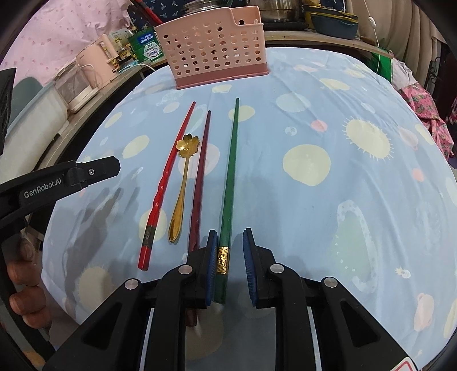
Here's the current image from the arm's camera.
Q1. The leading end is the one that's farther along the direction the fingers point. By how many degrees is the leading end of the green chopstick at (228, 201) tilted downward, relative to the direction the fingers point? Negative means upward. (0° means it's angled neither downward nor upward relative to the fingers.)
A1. -43

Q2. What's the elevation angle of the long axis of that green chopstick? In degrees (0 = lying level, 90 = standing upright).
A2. 1 deg

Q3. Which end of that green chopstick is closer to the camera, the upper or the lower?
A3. the lower end

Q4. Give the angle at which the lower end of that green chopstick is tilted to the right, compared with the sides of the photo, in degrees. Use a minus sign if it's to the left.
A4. -5

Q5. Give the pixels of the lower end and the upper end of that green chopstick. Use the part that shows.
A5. (219, 304) and (237, 97)

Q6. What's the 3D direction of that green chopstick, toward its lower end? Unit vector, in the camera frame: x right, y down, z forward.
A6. (-0.08, 0.83, -0.56)

